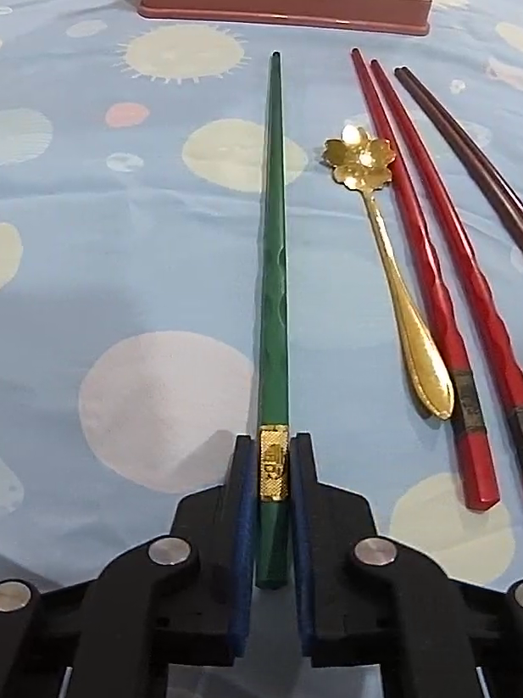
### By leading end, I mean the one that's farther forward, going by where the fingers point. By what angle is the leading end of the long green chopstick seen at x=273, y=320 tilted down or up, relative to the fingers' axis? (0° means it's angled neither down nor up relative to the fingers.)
up by 38°

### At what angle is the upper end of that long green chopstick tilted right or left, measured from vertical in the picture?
0°

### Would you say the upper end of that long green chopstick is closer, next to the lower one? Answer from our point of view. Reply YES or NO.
NO

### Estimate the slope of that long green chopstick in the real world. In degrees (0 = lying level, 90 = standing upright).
1°

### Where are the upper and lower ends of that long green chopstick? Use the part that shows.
x=275, y=52 and x=272, y=588

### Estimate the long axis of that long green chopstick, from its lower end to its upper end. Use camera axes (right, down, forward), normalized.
[0.02, -0.84, 0.54]

